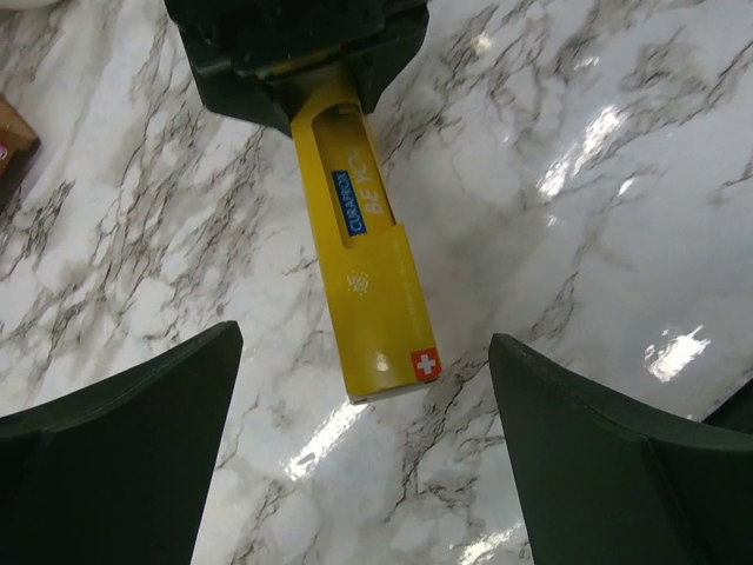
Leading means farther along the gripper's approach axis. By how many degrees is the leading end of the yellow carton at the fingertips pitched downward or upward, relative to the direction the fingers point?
16 deg up
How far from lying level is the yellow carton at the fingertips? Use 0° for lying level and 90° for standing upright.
13 deg
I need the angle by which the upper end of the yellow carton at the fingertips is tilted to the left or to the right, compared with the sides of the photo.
15 deg left
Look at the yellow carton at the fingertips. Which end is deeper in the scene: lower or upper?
upper
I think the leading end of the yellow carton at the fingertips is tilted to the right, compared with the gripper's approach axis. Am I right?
no
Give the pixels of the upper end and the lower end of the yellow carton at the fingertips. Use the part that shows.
(x=313, y=75) and (x=400, y=392)
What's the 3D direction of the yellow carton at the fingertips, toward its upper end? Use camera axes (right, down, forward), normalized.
(-0.25, -0.88, 0.41)
